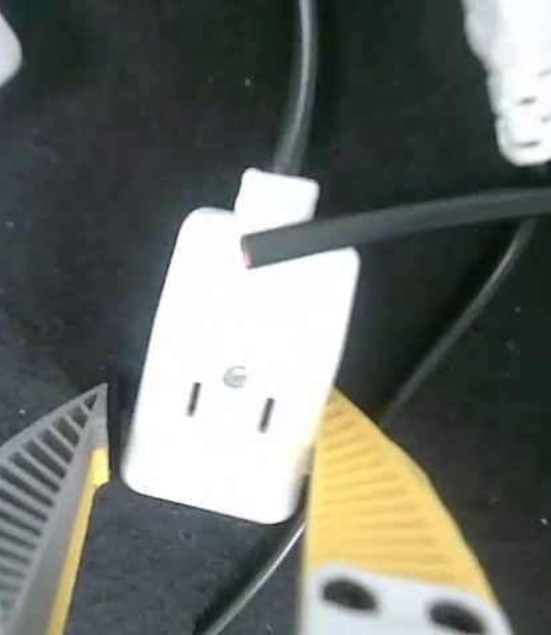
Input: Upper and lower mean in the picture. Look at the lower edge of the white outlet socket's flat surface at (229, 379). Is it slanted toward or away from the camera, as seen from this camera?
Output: Away
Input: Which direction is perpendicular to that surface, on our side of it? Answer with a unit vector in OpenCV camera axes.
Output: x=0.16, y=0.28, z=-0.95
